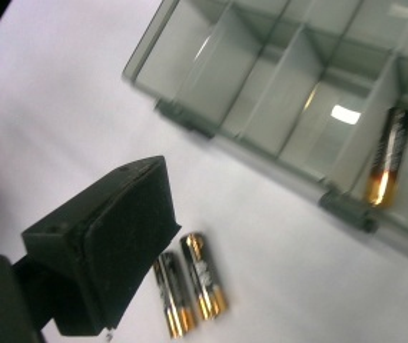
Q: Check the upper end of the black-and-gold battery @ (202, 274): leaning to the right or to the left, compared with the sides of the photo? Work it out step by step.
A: Ends: upper (190, 233); lower (215, 316)
Result: to the left
